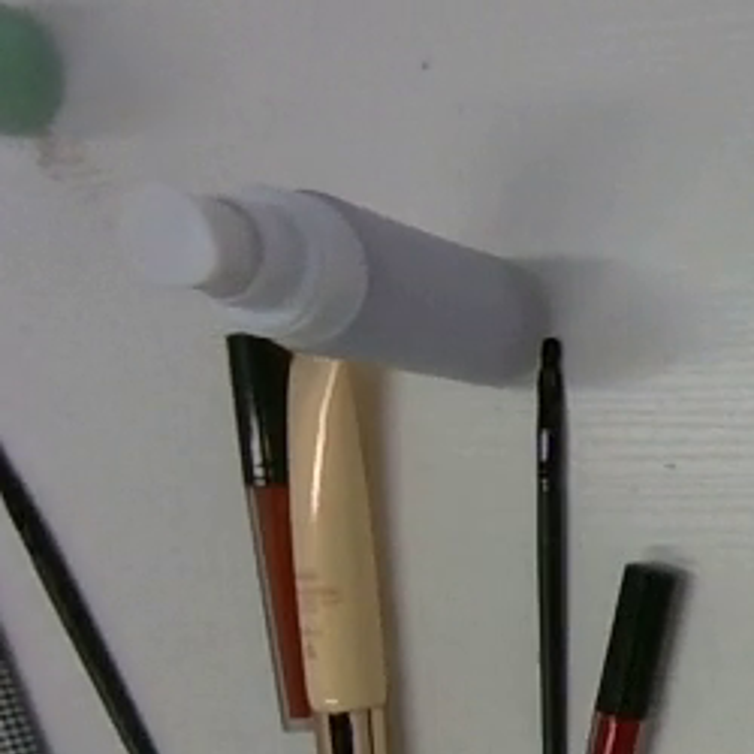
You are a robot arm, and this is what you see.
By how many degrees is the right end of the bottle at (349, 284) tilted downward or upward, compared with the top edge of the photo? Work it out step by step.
Ends: right (543, 335); left (122, 223)
Result: down by 15 degrees
